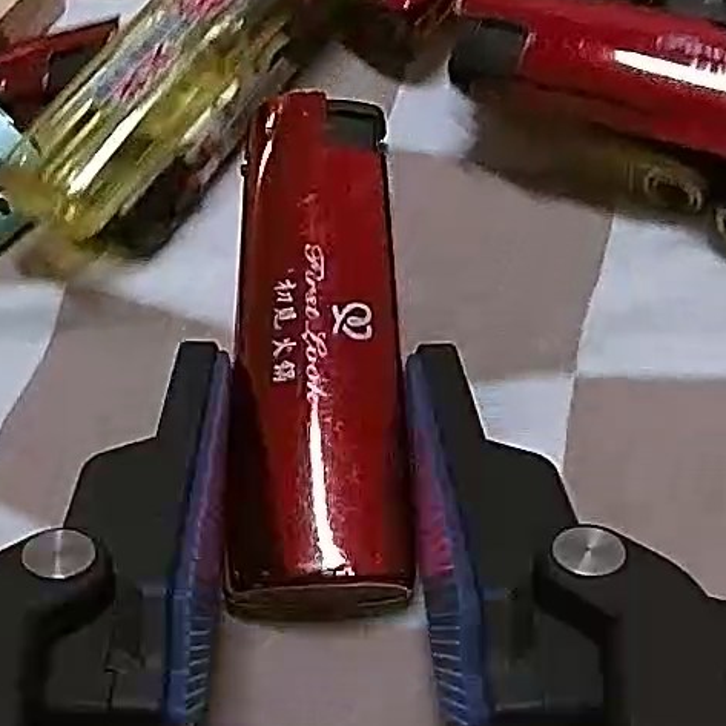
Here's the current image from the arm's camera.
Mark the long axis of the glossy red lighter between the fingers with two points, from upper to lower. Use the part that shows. column 320, row 91 and column 321, row 618
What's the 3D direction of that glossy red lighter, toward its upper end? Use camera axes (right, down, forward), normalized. x=-0.03, y=-0.89, z=0.46
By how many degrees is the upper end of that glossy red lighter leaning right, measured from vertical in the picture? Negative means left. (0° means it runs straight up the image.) 0
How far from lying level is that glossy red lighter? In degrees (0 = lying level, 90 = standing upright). 1°
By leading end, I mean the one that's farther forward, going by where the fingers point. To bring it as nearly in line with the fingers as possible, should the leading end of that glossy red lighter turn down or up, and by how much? Turn it 34° down
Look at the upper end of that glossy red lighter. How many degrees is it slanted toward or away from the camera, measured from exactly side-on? 30° away
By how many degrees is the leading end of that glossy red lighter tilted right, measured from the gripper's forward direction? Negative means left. 0
